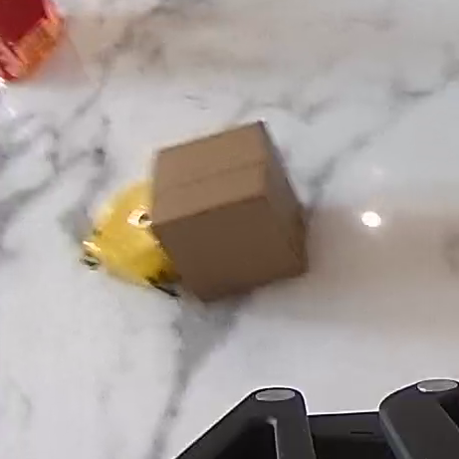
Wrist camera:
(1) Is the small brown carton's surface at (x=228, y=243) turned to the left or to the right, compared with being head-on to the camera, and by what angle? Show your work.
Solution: Normal (right, down, forward): x=0.02, y=0.76, z=-0.64
Result: Right by 2°.
